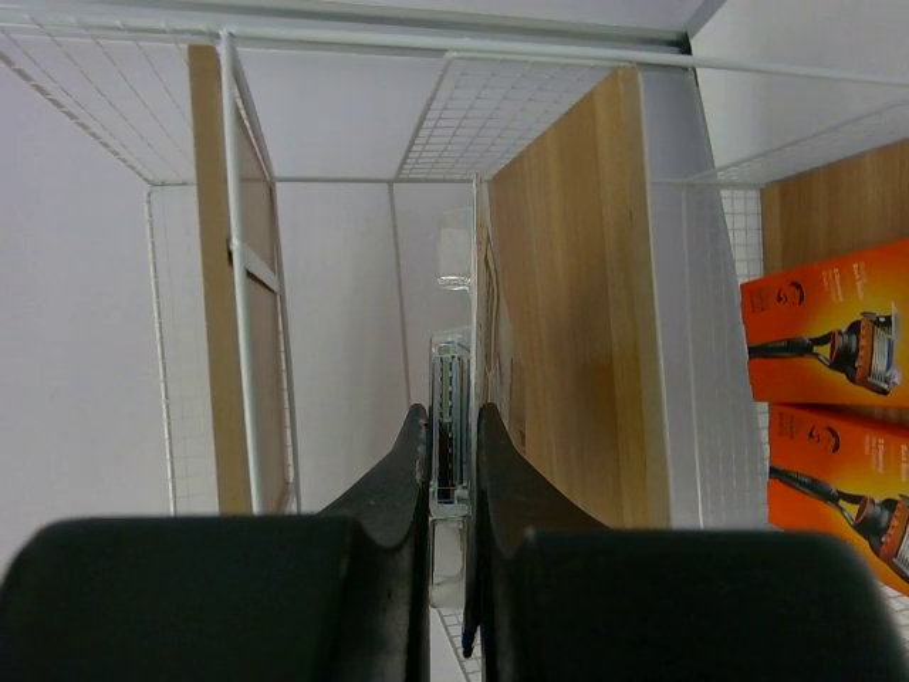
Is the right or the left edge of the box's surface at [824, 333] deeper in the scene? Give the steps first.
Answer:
Normal (right, down, forward): (-0.97, 0.08, -0.23)
Result: the left edge
